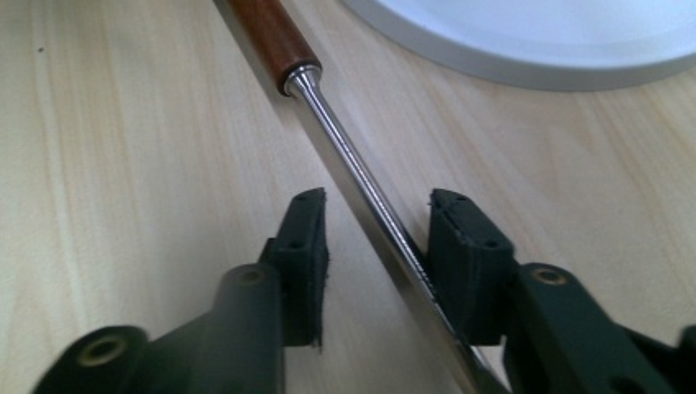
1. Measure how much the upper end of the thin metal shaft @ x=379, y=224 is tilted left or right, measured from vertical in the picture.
29 deg left
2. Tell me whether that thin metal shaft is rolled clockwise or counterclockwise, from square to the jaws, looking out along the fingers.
Counterclockwise
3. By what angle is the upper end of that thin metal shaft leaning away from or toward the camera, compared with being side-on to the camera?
11 deg away
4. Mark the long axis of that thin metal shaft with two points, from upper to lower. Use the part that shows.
x=294, y=71 and x=473, y=393
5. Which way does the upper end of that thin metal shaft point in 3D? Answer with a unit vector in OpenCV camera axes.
(-0.46, -0.85, 0.25)
